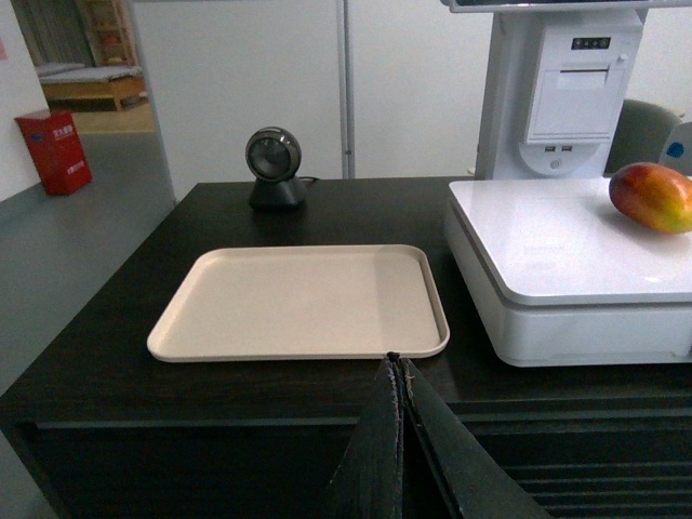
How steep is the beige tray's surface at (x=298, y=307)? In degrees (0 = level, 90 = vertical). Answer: 0 degrees
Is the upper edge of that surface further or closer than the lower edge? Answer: further
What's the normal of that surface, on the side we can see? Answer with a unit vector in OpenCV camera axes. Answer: [-0.05, -0.87, -0.49]
